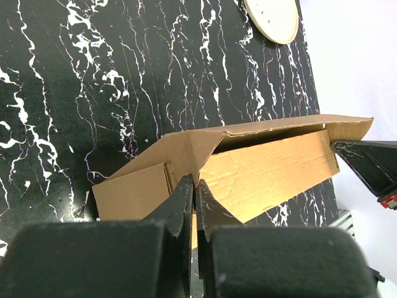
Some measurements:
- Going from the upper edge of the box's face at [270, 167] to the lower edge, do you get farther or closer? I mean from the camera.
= closer
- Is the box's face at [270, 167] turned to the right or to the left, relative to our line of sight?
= to the right
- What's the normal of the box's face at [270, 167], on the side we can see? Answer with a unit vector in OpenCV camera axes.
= x=0.64, y=-0.19, z=-0.74
